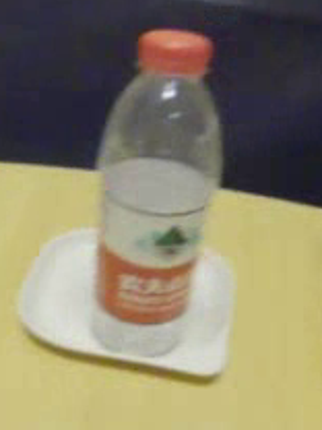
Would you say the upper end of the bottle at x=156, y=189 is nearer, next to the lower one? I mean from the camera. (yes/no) yes
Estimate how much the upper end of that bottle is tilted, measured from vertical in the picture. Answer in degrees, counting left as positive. -7
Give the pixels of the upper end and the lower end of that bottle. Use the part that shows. x=175, y=29 and x=133, y=354
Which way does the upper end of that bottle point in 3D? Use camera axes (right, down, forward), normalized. [0.12, -0.90, -0.43]
